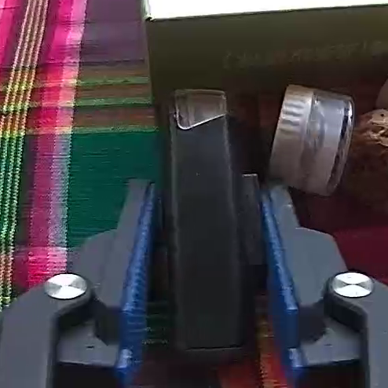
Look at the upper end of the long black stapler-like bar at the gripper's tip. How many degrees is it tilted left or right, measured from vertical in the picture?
Left by 3 degrees
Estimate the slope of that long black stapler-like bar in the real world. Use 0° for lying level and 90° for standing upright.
11 degrees
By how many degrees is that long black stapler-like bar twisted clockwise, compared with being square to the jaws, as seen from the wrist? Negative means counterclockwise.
-4
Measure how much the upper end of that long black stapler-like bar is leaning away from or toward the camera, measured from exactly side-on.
Away by 11 degrees
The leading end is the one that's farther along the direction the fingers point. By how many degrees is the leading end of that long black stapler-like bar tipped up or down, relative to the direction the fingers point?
Up by 46 degrees
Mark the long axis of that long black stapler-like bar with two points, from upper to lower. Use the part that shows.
(197, 89) and (212, 353)
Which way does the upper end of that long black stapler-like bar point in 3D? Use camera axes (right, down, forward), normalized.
x=-0.05, y=-0.97, z=0.24
